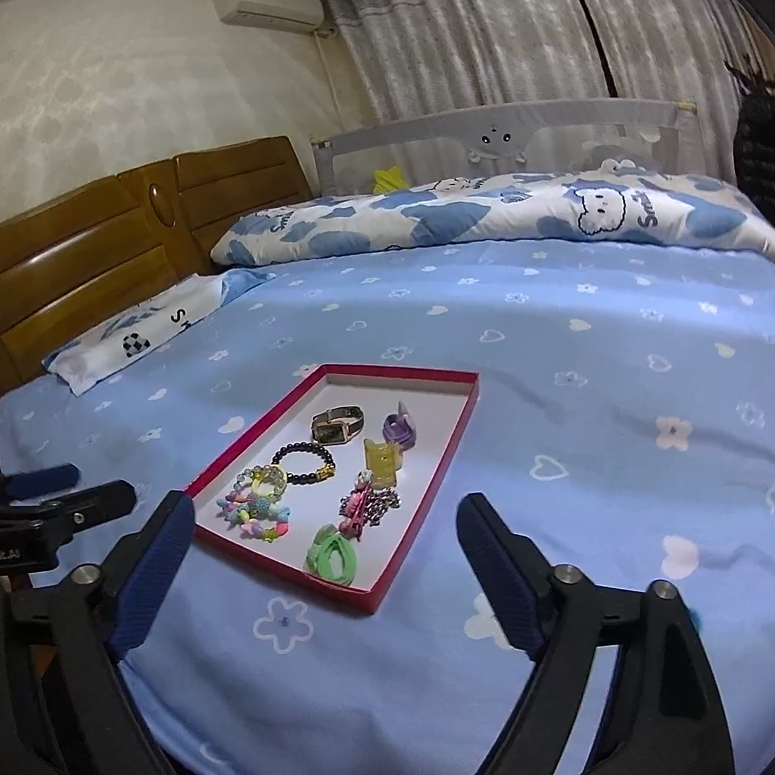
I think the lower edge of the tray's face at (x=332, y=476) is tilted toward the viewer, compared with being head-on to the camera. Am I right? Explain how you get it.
Normal (right, down, forward): x=-0.16, y=-0.86, z=-0.49
Result: yes
